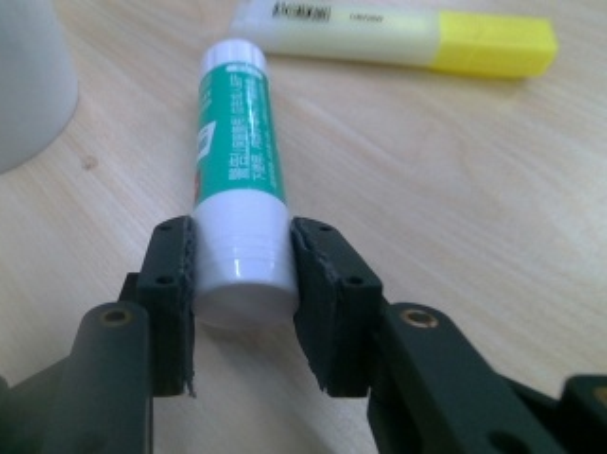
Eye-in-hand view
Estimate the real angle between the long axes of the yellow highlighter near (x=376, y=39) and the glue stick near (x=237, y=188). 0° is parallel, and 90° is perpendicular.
78 deg
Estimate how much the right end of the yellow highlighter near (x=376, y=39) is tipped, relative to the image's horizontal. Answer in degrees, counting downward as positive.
2
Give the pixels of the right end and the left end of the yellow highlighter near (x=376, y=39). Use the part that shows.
(x=559, y=46) and (x=231, y=33)
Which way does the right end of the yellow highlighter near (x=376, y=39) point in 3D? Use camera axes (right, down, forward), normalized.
x=0.99, y=0.12, z=0.06
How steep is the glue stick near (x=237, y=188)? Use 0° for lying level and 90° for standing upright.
2 deg
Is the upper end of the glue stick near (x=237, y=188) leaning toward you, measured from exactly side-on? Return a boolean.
False
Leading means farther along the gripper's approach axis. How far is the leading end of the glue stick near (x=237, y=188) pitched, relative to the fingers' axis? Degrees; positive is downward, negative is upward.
-38
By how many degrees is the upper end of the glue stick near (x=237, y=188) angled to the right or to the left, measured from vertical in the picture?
Left by 4 deg
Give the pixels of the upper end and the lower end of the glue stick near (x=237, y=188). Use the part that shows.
(x=227, y=40) and (x=247, y=328)
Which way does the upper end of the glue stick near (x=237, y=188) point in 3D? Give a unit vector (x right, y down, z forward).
x=-0.14, y=-0.83, z=0.54
